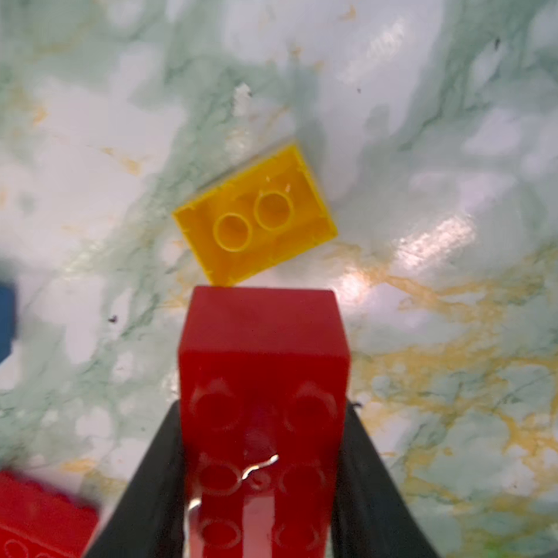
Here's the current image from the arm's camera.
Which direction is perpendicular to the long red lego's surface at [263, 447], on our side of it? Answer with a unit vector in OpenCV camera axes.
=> [0.03, 0.44, -0.90]
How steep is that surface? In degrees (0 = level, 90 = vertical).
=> 6°.
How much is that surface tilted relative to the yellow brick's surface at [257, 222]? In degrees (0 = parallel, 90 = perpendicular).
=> 7°.
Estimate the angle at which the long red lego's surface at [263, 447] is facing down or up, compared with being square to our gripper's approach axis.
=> 12° up.
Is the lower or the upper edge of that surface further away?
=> Lower.
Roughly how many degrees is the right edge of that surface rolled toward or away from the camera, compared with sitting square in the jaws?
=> 3° toward.
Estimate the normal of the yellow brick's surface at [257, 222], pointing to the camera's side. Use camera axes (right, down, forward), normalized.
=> [-0.09, 0.42, -0.90]
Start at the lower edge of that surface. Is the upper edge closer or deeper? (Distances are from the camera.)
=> Closer.
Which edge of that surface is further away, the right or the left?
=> Left.
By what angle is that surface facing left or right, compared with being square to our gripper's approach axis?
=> 10° left.
